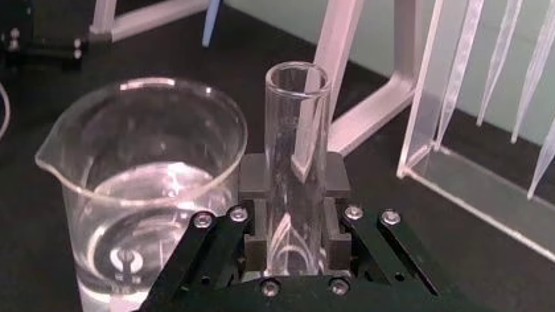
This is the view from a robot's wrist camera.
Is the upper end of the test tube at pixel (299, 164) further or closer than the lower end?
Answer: closer
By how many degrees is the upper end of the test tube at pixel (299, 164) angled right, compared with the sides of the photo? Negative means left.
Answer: 3
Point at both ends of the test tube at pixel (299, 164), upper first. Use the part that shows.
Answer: (304, 63) and (293, 276)
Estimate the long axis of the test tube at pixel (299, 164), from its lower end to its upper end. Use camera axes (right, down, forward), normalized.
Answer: x=0.04, y=-0.86, z=-0.51
